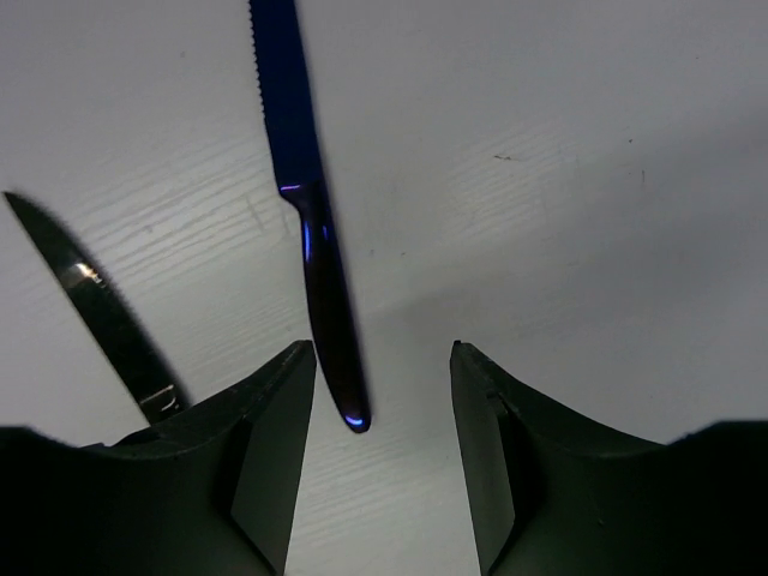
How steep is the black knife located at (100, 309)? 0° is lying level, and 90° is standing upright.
1 degree
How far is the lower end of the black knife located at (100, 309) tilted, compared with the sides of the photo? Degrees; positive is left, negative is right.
-35
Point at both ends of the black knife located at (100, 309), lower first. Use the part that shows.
(174, 416) and (16, 188)
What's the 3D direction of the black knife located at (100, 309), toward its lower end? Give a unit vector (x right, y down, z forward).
(0.53, 0.84, 0.09)
